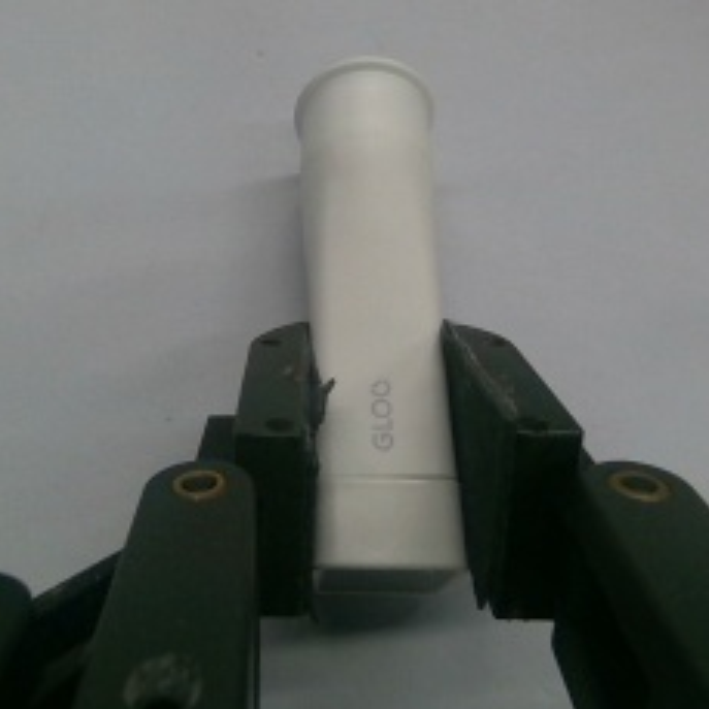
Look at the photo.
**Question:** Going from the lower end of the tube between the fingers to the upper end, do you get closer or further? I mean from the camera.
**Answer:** further

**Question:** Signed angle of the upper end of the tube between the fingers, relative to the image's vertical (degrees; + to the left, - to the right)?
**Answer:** 2

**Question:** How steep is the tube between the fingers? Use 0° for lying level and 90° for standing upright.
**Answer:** 8°

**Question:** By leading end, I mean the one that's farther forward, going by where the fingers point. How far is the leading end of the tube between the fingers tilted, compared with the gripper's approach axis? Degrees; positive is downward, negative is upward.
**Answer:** -50

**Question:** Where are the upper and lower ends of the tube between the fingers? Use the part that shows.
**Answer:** (x=367, y=59) and (x=385, y=573)

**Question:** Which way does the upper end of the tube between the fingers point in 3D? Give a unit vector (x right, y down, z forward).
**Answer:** x=-0.02, y=-0.92, z=0.40

